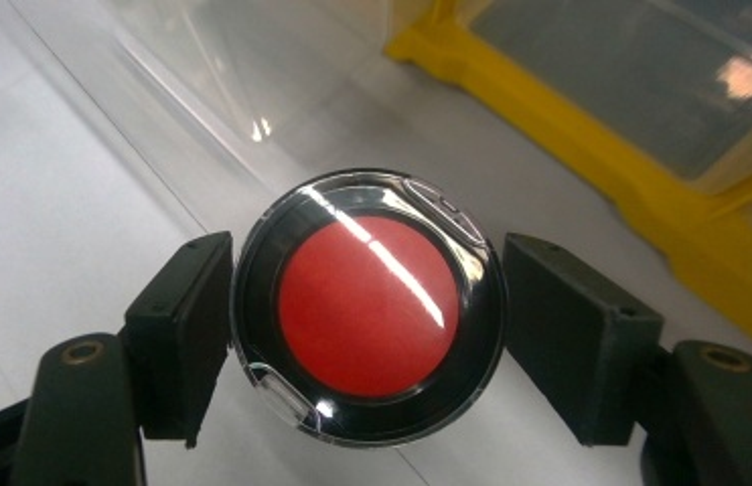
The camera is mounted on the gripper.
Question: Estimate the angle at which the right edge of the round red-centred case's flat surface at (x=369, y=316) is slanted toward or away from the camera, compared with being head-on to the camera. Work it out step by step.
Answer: Normal (right, down, forward): x=0.07, y=-0.20, z=-0.98
Result: Away by 3 deg

